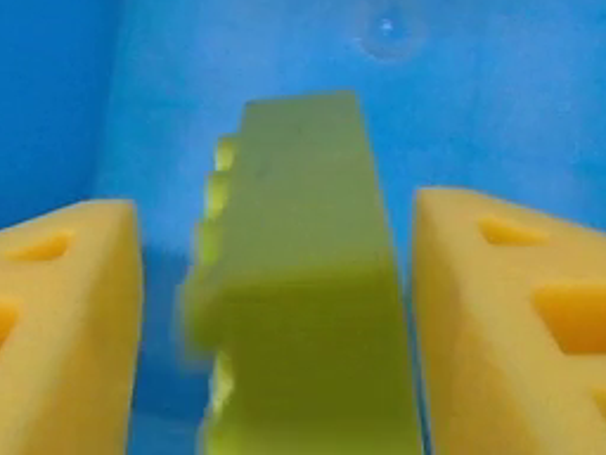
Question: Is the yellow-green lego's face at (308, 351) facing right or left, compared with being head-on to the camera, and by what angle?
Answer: 4° left.

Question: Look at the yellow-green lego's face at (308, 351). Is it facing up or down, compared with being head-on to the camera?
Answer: Down.

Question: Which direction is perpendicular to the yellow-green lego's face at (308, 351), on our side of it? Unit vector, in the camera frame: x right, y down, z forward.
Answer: x=-0.06, y=0.36, z=-0.93

